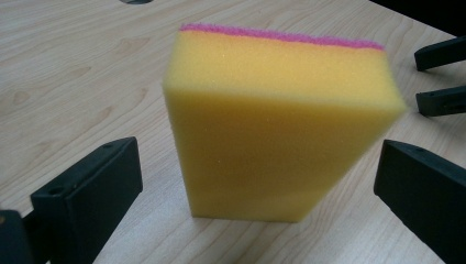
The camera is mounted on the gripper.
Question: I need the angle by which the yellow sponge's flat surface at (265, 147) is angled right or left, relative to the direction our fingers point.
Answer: 3° left.

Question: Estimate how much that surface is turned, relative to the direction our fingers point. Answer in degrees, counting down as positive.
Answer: 35

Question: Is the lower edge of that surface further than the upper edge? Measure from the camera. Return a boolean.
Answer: True

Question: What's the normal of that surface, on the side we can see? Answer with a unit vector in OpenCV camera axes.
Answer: (-0.05, 0.79, -0.61)

